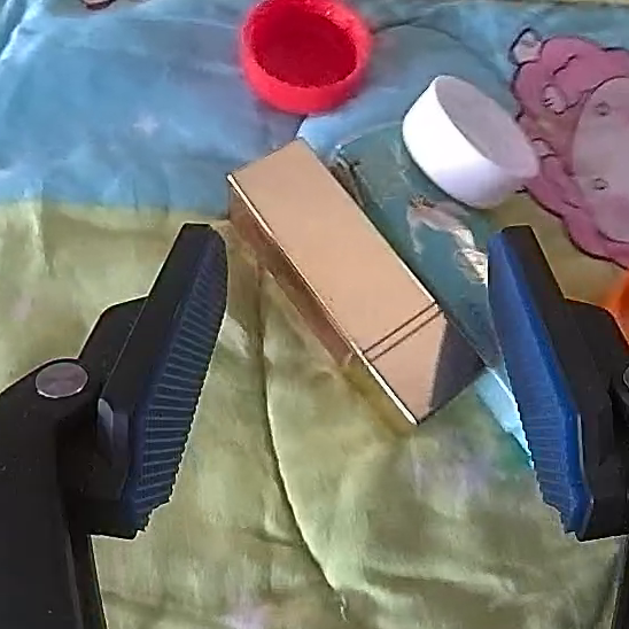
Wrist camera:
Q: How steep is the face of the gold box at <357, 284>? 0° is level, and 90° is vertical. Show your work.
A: Normal (right, down, forward): (0.09, -0.30, -0.95)
Up: (0.11, -0.33, -0.94)
Result: 2 degrees
